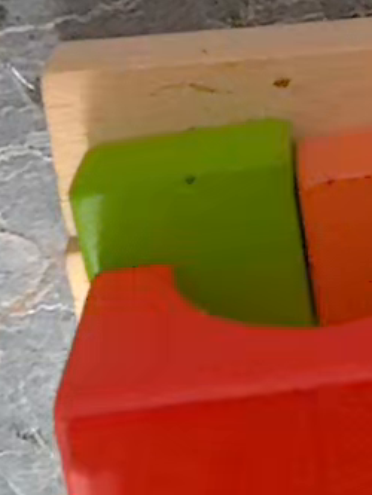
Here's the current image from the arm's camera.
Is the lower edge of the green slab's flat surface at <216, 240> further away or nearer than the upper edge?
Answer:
Further away.
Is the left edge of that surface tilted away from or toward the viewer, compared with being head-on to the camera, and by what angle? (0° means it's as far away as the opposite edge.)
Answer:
2° away.
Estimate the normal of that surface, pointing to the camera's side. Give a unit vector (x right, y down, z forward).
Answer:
(-0.06, 0.38, -0.92)
